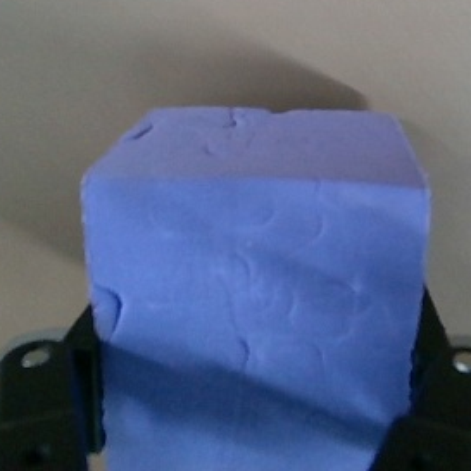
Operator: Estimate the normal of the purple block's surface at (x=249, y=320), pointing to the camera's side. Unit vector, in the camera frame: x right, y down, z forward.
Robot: (-0.12, 0.39, -0.91)
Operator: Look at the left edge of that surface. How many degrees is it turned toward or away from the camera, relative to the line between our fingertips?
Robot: 1 deg away
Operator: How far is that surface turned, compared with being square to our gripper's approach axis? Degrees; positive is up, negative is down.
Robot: -3
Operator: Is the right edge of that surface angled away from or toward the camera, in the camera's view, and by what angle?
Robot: 6 deg toward
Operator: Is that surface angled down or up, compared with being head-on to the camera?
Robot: Down
